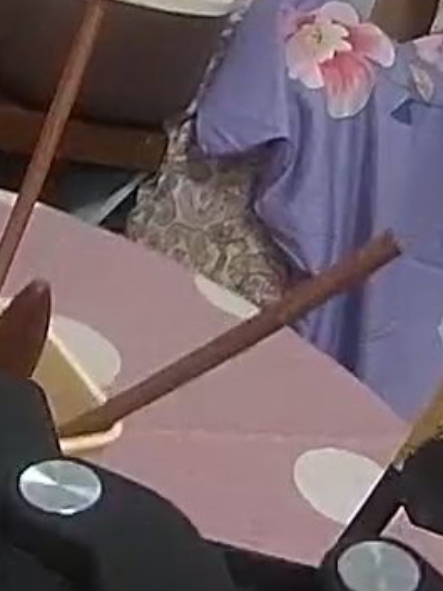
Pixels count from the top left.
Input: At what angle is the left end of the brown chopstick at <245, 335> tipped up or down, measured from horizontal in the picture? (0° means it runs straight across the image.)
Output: 31° down
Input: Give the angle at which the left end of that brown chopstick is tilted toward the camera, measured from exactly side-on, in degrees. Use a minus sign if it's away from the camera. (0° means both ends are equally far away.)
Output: -19
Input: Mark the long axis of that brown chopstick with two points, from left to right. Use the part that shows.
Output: <87, 423> and <397, 239>
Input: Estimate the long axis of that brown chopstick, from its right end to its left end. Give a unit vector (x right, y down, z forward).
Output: [-0.82, 0.49, 0.31]
